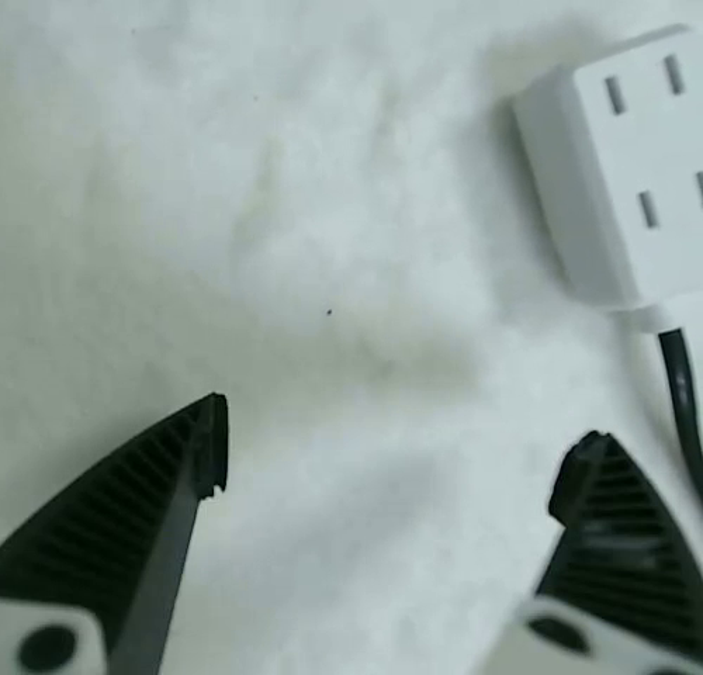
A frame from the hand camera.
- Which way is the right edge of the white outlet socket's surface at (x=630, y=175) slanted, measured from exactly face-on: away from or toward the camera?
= Away
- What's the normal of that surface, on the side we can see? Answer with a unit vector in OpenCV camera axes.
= [0.14, 0.11, -0.98]
